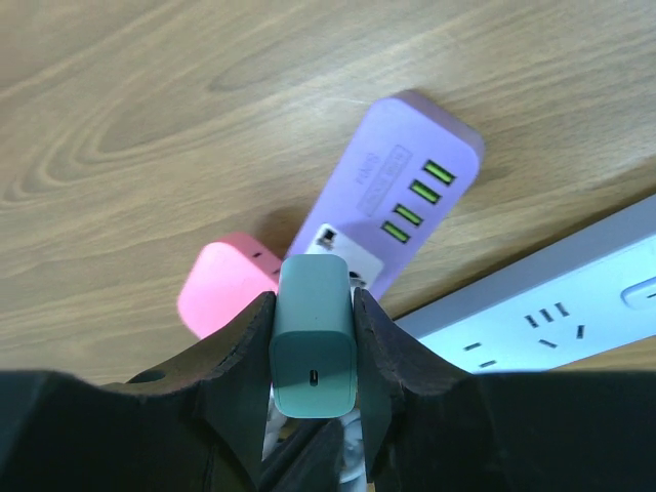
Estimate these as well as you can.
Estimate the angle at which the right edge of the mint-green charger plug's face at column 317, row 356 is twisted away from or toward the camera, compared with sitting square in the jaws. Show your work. Normal (right, down, forward): [-0.01, 0.42, -0.91]
Line between the fingertips: [1.00, -0.01, -0.01]
Result: 0°
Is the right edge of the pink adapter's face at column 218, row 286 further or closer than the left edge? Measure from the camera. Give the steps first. Normal (right, down, forward): [-0.35, 0.34, -0.87]
Result: Closer
